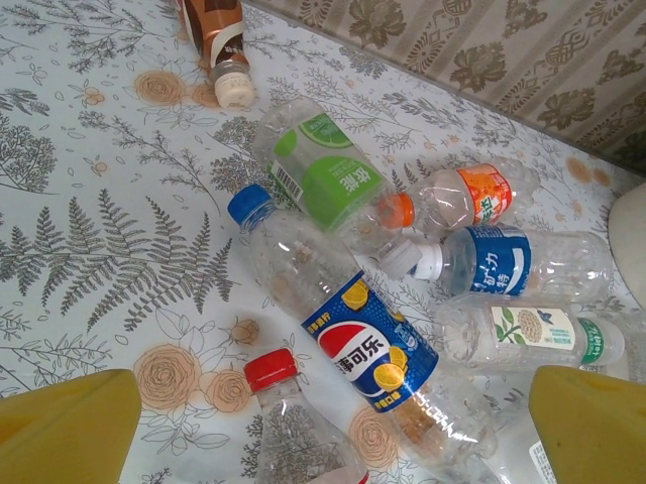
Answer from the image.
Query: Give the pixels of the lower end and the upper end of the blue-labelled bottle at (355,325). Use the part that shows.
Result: (494,483) and (238,193)
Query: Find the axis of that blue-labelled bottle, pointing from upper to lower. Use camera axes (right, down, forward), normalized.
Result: x=0.66, y=0.74, z=-0.13
